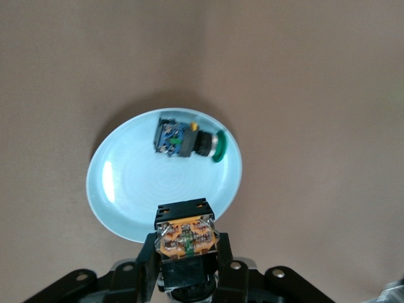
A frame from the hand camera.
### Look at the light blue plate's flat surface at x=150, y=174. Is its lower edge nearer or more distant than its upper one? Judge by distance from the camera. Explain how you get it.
Normal (right, down, forward): x=0.31, y=0.42, z=-0.85
Result: more distant

